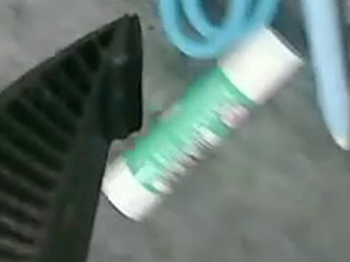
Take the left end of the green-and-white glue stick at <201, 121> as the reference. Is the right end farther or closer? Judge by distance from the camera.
closer
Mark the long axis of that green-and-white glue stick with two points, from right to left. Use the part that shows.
<285, 41> and <113, 205>
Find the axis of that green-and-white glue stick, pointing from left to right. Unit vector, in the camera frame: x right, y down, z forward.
[0.71, -0.65, -0.26]
